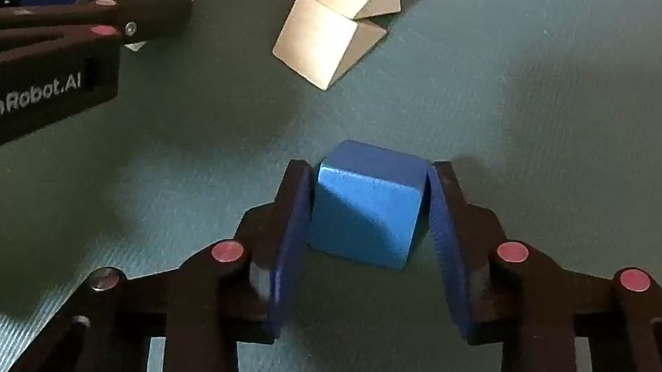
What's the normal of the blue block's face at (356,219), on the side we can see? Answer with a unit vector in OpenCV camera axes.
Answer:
x=-0.23, y=0.32, z=-0.92
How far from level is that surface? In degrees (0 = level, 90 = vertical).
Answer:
43°
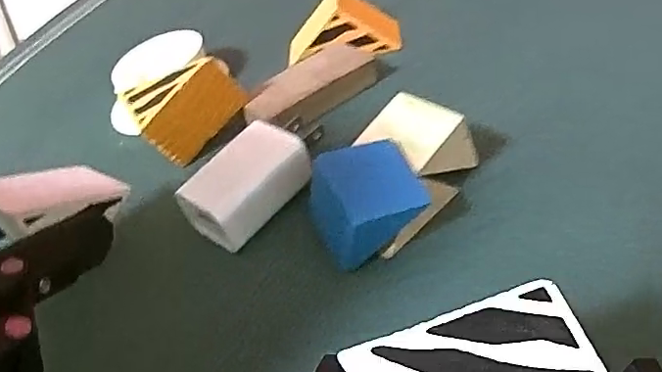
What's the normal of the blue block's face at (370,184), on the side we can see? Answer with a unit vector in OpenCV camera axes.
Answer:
x=0.11, y=-0.64, z=-0.76
